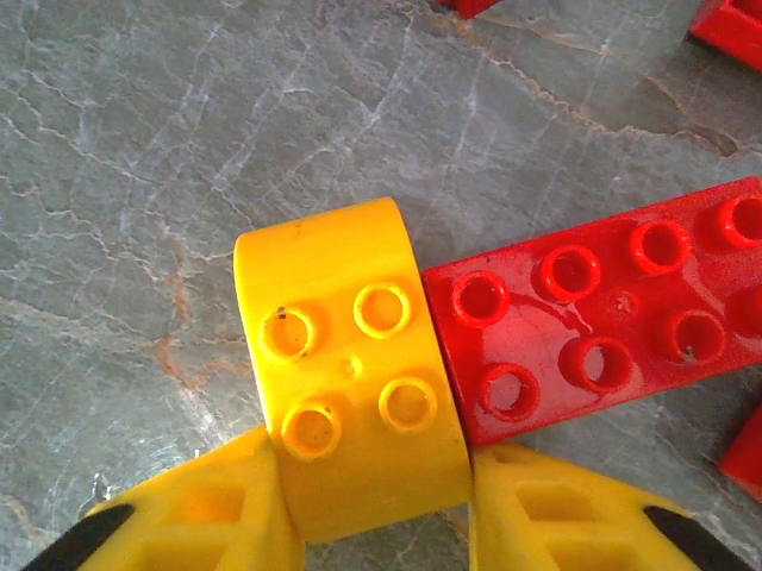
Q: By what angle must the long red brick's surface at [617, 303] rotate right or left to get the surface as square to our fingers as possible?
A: Turn it 6° right.
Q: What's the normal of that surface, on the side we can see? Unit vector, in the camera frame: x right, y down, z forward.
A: (-0.10, -0.13, -0.99)
